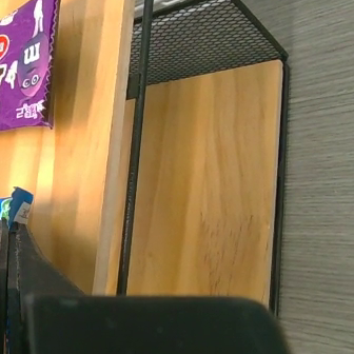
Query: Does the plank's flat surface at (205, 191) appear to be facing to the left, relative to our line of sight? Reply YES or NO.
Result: YES
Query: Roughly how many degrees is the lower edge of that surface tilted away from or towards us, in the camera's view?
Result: 11° towards
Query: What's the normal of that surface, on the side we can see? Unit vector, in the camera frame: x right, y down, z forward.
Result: (-0.46, -0.20, -0.87)
